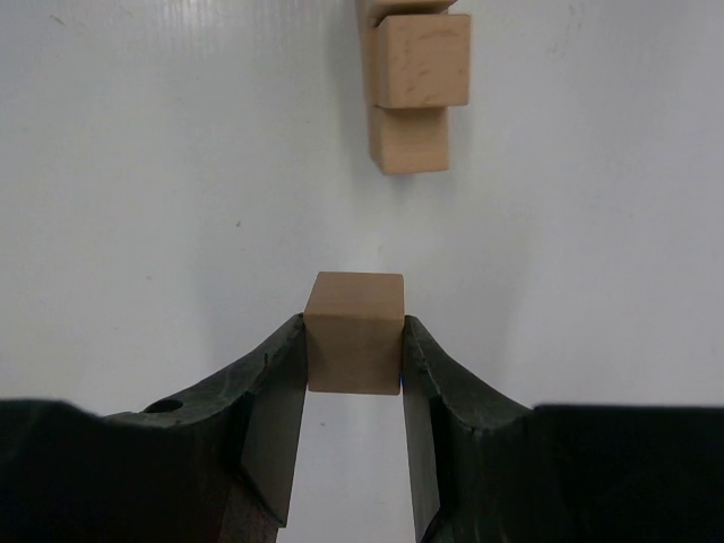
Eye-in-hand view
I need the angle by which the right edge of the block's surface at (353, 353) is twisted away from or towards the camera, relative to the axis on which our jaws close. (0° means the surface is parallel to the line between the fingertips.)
towards the camera by 2 deg
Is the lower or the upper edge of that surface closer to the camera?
the upper edge
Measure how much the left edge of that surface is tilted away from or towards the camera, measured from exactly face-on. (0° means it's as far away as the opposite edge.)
away from the camera by 6 deg
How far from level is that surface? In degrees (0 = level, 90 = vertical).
11 deg
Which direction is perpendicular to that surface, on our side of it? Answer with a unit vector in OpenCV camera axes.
[-0.06, 0.49, -0.87]
